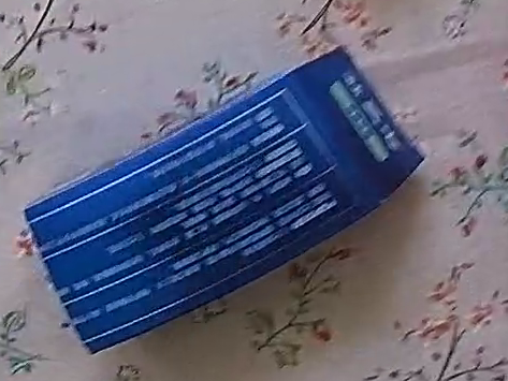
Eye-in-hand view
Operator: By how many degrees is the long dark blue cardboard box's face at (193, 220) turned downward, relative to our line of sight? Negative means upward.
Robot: 5
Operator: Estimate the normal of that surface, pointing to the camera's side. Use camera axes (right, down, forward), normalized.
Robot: [-0.01, 0.04, -1.00]
